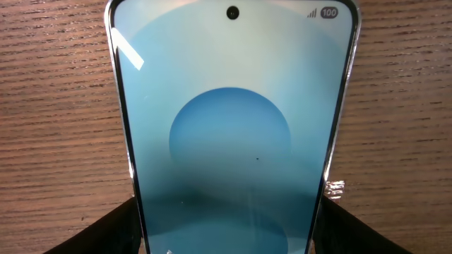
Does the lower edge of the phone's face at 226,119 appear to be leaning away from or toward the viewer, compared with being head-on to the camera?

Away

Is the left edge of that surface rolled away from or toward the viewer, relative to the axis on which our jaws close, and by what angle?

1 degree away

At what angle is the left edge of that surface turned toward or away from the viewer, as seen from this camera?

1 degree away

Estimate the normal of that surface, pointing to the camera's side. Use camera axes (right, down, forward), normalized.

[-0.02, 0.33, -0.94]

